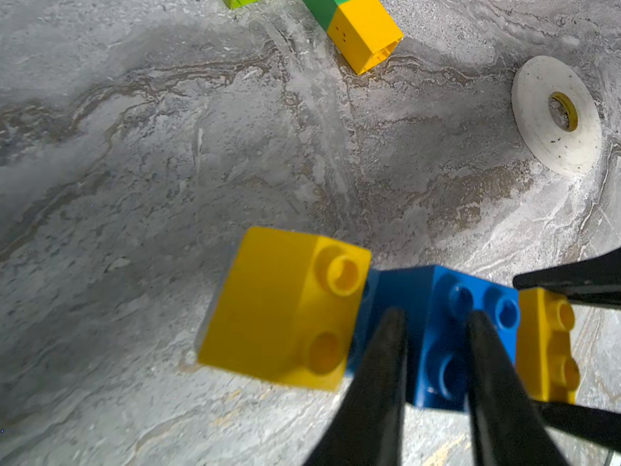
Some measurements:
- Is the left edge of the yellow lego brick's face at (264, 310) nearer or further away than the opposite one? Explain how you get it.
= Normal (right, down, forward): x=-0.53, y=-0.17, z=-0.83
Result: Further away
